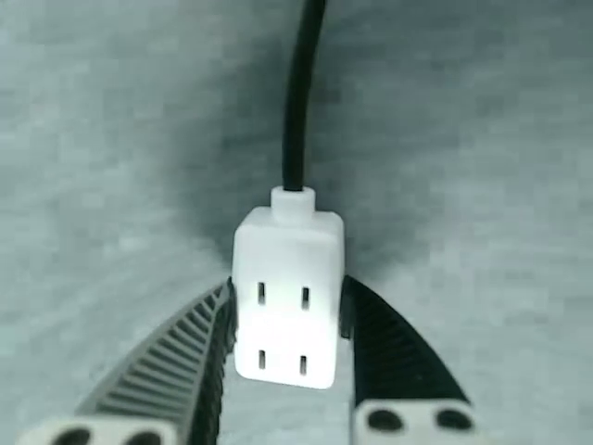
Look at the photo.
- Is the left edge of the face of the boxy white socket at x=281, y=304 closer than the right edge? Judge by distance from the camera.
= nope
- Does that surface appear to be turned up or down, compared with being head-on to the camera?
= down
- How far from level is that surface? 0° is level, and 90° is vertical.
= 4°
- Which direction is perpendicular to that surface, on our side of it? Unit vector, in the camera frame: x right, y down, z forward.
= [-0.13, 0.27, -0.95]
